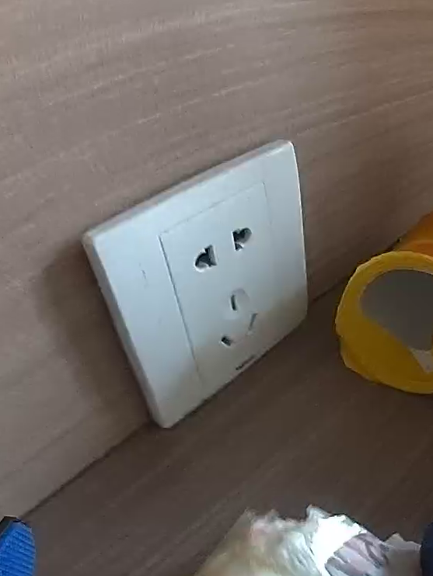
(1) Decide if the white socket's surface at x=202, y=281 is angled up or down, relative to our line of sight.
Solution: down
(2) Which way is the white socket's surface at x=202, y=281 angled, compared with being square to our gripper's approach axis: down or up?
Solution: down
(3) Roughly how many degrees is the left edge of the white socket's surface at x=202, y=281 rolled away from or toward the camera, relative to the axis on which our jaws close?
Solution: 40 degrees toward
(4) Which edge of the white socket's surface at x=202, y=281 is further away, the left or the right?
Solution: right
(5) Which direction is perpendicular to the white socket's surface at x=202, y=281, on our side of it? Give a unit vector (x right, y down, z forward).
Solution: (0.64, 0.32, -0.70)
